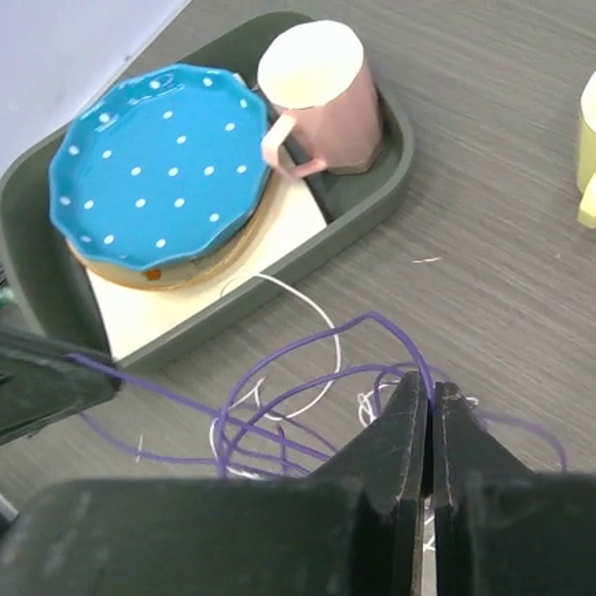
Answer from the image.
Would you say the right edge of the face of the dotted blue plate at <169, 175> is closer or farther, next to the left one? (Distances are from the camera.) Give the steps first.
Normal (right, down, forward): [-0.35, -0.34, -0.88]
Result: closer
